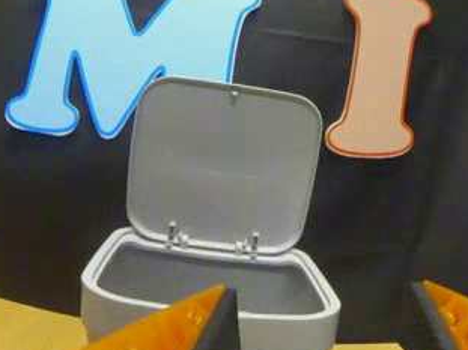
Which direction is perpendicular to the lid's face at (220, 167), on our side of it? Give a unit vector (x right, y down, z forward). x=0.04, y=0.36, z=-0.93
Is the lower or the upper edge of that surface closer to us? upper
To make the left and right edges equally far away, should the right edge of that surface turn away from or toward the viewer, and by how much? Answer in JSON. {"turn": "toward", "degrees": 1}
